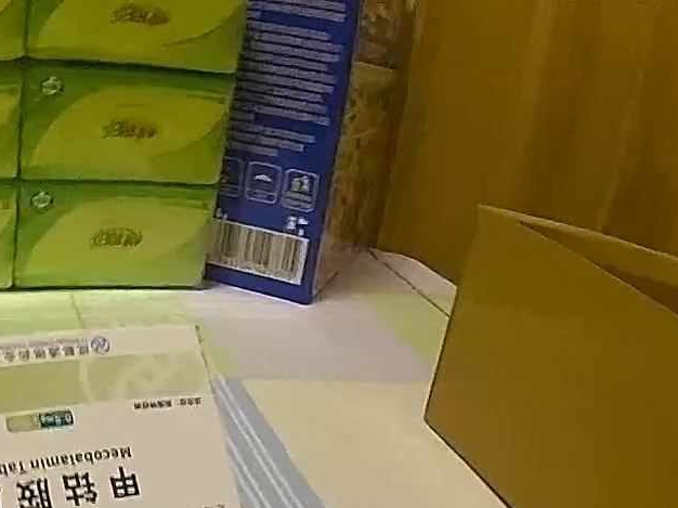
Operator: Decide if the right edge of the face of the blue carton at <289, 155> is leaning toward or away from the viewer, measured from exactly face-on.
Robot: Toward.
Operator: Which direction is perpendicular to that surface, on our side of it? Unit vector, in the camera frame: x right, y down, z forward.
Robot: (-0.14, 0.21, -0.97)
